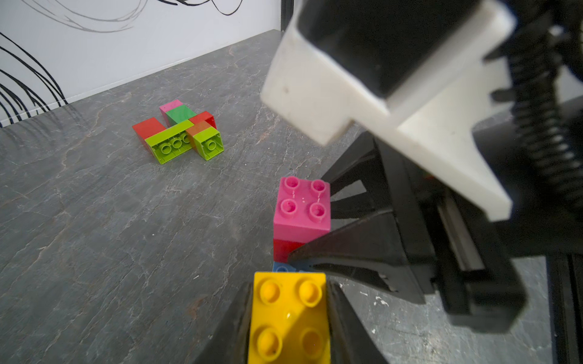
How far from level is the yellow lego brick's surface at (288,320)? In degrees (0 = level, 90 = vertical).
5°
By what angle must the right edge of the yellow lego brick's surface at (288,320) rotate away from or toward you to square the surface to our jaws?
turn it 3° toward me
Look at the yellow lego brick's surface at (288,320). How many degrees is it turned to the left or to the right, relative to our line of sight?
3° right
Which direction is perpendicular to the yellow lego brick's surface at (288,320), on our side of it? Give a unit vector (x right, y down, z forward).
(0.06, -0.58, -0.81)
